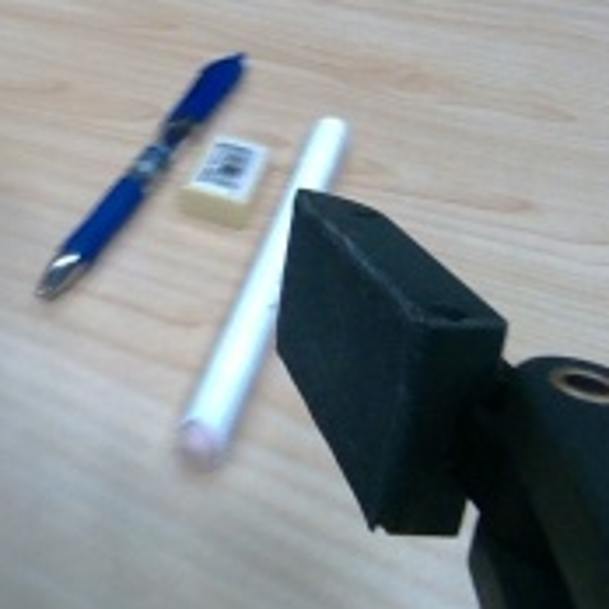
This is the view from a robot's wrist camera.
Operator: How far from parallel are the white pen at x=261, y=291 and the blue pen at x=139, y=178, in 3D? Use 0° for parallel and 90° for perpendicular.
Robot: 6 degrees
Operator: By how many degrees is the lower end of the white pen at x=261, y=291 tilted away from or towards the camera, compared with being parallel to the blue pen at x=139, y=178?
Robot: 3 degrees towards
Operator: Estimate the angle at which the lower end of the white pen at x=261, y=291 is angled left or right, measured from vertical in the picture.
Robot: 21 degrees left
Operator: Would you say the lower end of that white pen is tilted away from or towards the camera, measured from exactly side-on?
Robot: towards
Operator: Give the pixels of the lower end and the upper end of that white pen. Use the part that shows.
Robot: x=193, y=464 and x=328, y=116
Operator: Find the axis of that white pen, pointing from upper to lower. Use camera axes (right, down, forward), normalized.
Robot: x=-0.23, y=0.70, z=-0.68
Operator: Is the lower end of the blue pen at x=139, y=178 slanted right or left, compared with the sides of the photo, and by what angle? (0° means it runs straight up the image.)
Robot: 38 degrees left
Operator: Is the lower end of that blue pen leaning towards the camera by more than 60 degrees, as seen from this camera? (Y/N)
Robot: N
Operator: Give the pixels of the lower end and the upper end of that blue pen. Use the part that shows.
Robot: x=43, y=298 and x=238, y=53
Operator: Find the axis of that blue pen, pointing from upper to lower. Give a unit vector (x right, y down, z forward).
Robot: x=-0.34, y=0.69, z=-0.64
